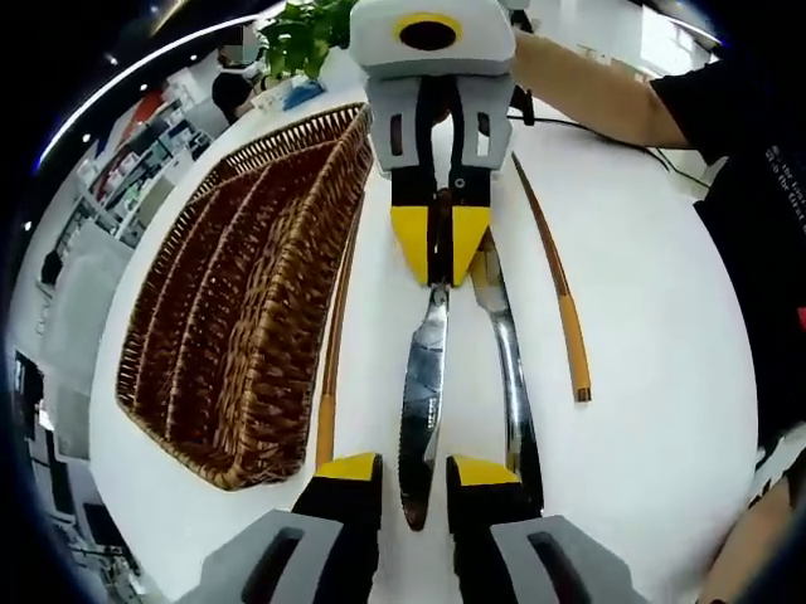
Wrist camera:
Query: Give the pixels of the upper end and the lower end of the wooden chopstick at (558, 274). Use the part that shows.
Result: (511, 153) and (582, 402)
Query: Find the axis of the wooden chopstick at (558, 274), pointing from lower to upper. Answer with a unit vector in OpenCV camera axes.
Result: x=0.05, y=-0.87, z=0.49
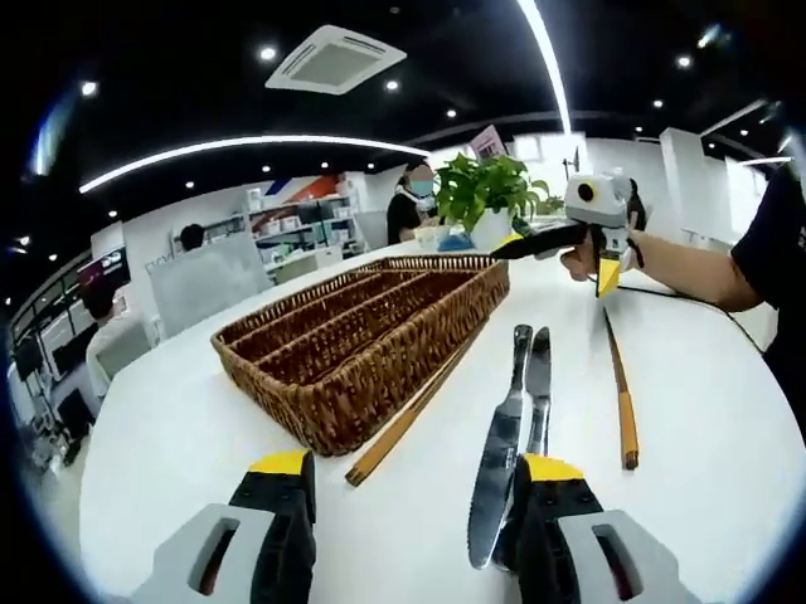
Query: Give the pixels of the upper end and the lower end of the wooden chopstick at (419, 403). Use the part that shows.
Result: (485, 320) and (349, 483)
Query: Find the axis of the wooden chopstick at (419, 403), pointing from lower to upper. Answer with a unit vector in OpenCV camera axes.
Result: x=0.54, y=-0.34, z=0.77
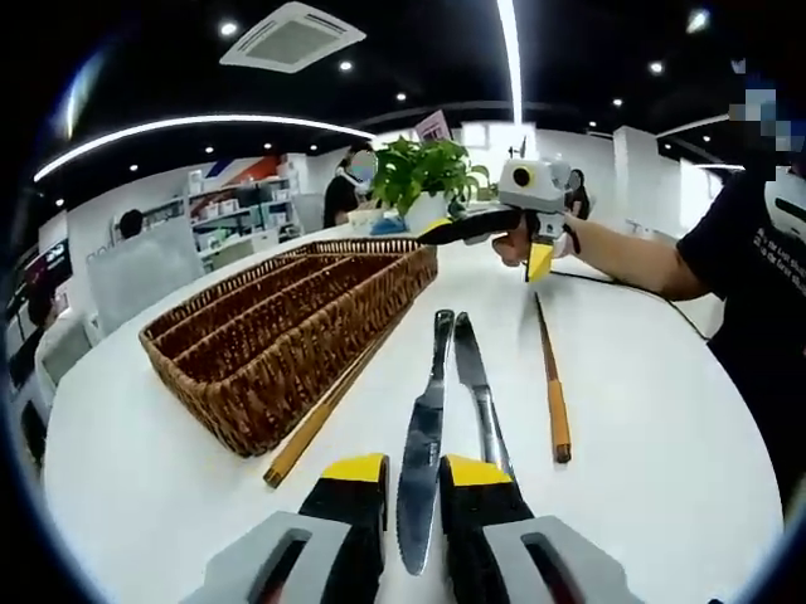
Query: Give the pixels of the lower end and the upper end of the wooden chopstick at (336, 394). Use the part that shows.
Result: (267, 484) and (409, 304)
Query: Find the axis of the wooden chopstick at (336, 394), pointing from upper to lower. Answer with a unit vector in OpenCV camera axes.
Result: x=-0.35, y=0.39, z=-0.85
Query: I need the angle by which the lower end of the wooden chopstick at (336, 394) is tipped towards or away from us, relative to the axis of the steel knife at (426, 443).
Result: 6 deg away from us.
